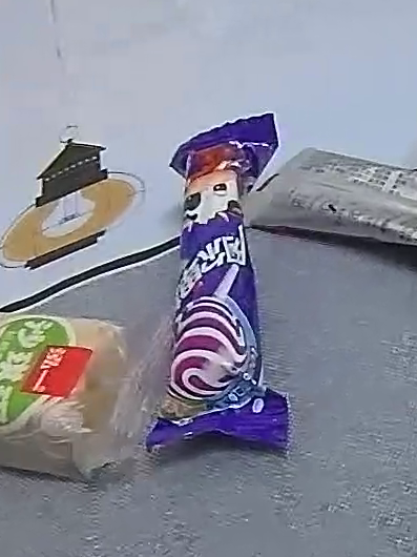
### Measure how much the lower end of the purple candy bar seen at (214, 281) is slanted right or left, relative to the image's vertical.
left by 1°

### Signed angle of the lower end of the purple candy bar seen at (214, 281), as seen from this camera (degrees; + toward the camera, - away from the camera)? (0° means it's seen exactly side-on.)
40

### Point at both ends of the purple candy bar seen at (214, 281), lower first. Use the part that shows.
(218, 451) and (222, 112)

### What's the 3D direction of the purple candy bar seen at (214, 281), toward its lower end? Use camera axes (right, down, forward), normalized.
[0.00, 0.79, -0.62]

